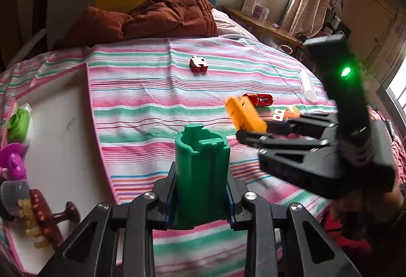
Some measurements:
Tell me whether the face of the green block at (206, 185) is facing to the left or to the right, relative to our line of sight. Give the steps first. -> Normal (right, down, forward): (0.22, 0.28, -0.93)
Result: To the right
